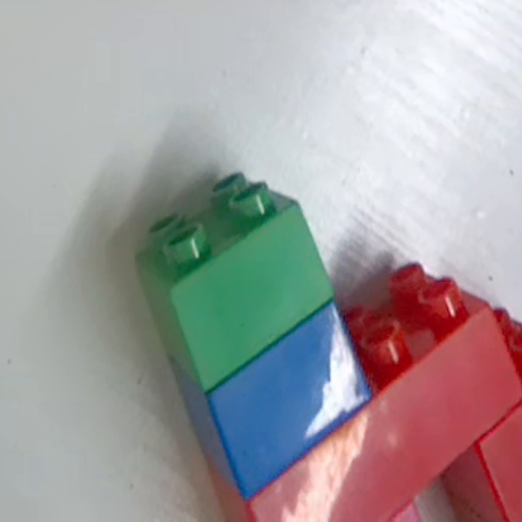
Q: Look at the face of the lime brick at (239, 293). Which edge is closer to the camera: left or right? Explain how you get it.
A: Normal (right, down, forward): x=0.31, y=0.19, z=-0.93
Result: left
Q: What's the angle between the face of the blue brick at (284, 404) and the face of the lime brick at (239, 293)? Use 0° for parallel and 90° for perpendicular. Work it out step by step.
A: Normal (right, down, forward): x=0.30, y=0.21, z=-0.93
Other normal: x=0.31, y=0.19, z=-0.93
Result: 1°
